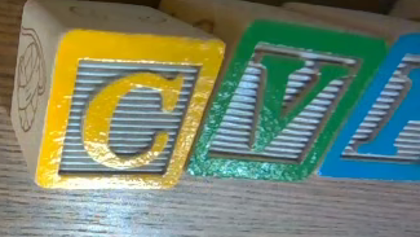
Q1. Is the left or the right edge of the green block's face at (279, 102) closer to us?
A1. left

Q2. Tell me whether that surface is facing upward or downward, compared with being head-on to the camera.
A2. down

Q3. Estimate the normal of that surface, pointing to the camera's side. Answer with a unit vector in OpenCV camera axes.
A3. (0.48, 0.40, -0.78)

